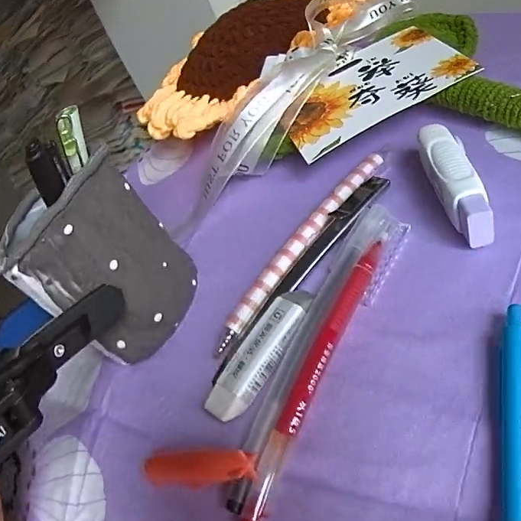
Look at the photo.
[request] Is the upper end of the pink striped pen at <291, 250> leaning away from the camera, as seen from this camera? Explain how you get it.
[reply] Ends: upper <379, 154>; lower <215, 356>
Axis, lower to upper (right, down, forward): x=0.59, y=-0.74, z=0.30
Result: yes
